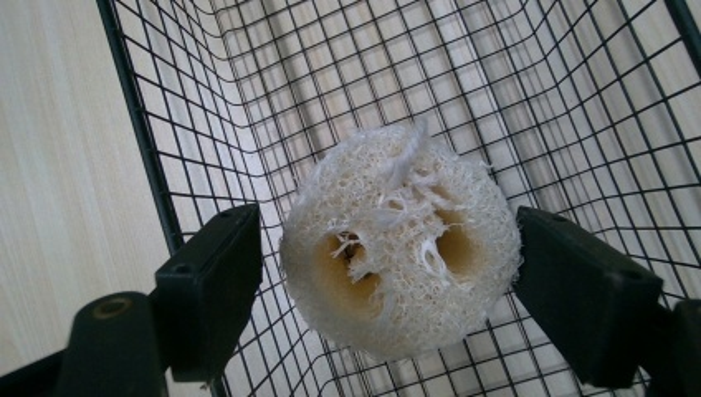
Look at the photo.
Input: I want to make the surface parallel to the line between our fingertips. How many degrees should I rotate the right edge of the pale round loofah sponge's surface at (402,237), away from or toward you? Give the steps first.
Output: Normal (right, down, forward): [-0.01, 0.14, -0.99]
Line between the fingertips: [1.00, 0.01, 0.01]
Result: turn it 1° away from me
